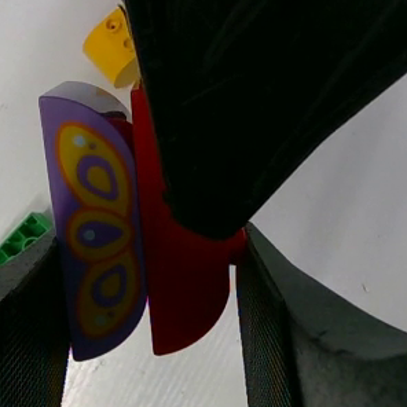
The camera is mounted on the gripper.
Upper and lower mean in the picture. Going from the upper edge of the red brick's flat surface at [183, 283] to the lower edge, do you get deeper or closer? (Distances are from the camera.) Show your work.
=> Normal (right, down, forward): [0.20, 0.40, -0.89]
Result: deeper
